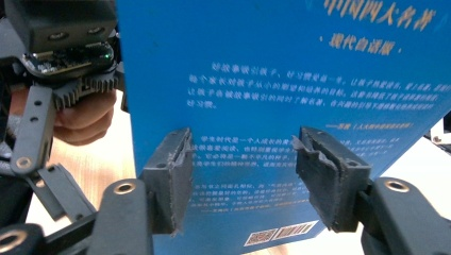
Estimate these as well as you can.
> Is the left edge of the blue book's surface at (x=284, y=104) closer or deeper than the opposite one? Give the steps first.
Normal (right, down, forward): [0.20, 0.65, -0.74]
Result: Closer.
